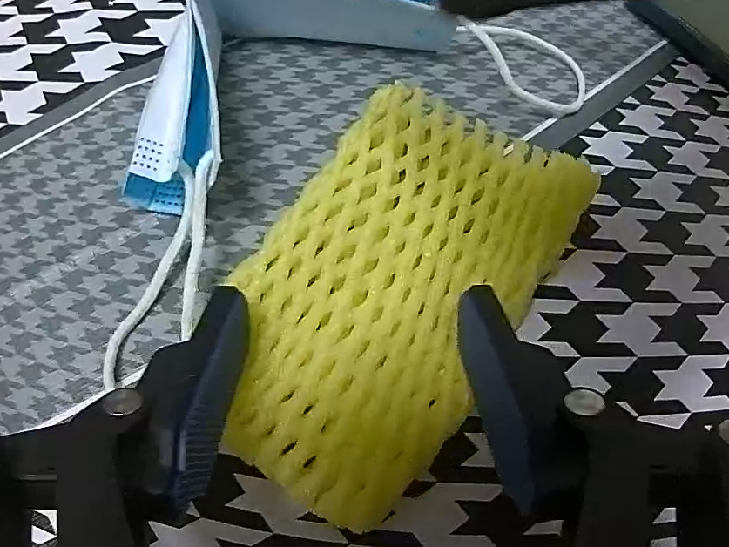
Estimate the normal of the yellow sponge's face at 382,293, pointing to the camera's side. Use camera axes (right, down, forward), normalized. [0.05, -0.44, -0.90]
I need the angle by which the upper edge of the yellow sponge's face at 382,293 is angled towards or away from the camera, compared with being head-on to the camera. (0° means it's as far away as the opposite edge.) away by 24°
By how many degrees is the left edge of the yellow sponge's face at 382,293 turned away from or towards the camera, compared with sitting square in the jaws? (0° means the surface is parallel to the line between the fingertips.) towards by 1°
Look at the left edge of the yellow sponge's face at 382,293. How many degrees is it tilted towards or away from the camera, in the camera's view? towards by 5°
